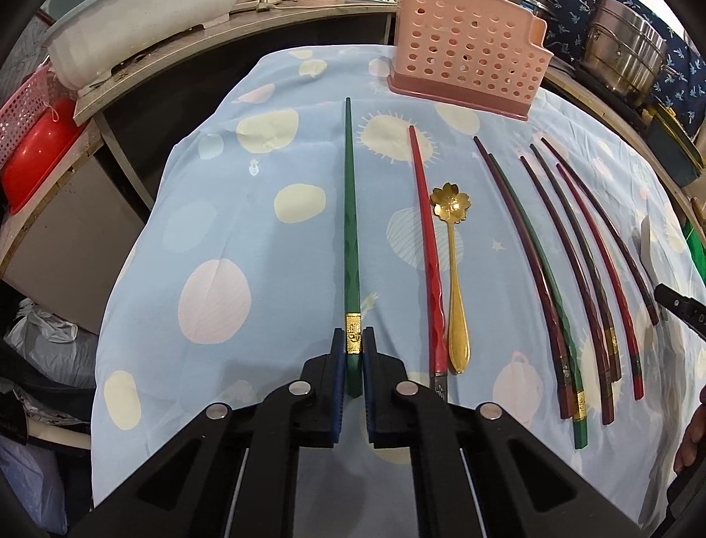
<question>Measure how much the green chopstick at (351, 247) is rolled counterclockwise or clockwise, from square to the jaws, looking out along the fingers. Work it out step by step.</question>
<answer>Ends: upper (347, 97); lower (355, 398)
Axis, lower to upper (right, down, forward): [-0.02, -0.88, 0.47]
Fingers: [-0.01, -0.28, 0.96]
Result: Counterclockwise by 2 degrees</answer>
